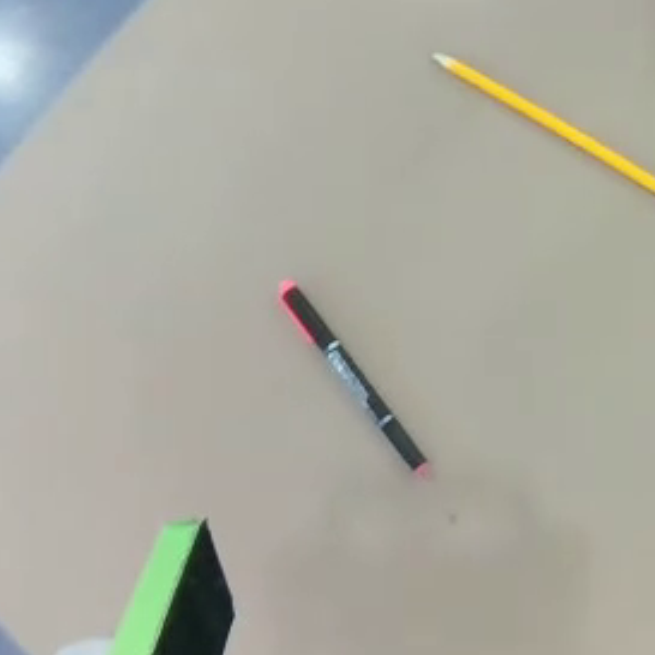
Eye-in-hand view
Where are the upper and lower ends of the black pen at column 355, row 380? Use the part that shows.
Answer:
column 281, row 283 and column 429, row 477
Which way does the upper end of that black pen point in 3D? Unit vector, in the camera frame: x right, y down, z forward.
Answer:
x=-0.58, y=-0.77, z=0.26
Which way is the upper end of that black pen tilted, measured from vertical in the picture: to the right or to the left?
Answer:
To the left
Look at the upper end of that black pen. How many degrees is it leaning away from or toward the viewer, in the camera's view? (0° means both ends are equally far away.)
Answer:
12° away from the viewer
